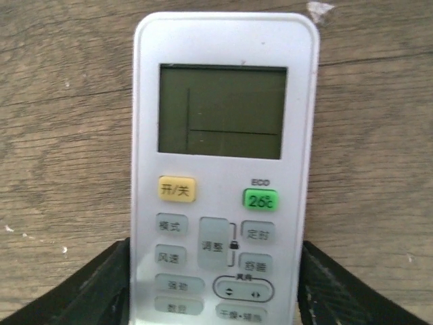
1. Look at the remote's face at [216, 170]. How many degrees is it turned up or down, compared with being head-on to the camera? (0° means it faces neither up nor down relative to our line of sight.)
down by 7 deg
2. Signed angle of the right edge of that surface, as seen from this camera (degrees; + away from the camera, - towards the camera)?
-5
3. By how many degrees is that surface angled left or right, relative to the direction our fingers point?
left by 5 deg
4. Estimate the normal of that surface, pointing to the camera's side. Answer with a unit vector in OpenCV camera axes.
(-0.09, 0.09, -0.99)
